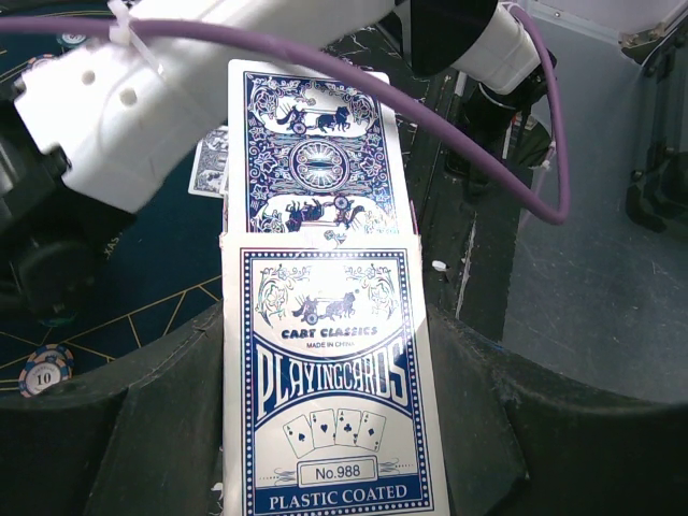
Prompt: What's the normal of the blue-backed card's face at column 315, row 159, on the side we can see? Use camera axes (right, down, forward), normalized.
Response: [0.22, -0.34, -0.91]

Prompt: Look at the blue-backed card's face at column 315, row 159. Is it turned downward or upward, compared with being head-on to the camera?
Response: Up.

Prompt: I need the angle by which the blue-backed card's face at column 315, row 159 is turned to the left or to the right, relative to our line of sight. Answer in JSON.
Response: {"direction": "right", "degrees": 11}

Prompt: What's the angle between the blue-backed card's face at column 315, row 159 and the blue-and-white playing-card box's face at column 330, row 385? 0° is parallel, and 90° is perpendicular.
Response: 3 degrees.

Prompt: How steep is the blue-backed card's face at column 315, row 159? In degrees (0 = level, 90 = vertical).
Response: 3 degrees.

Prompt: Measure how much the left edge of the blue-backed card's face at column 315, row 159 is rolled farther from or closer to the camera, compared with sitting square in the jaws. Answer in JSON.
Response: {"direction": "closer", "degrees": 11}

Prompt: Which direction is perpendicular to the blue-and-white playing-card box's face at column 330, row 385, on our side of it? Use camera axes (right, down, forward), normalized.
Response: [0.19, -0.29, -0.94]

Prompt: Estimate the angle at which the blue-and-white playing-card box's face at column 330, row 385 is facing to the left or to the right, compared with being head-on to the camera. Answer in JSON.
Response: {"direction": "right", "degrees": 9}

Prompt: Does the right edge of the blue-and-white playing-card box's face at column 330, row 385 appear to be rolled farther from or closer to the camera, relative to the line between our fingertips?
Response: Farther.

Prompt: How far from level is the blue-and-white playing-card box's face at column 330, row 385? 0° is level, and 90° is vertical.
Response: 4 degrees.

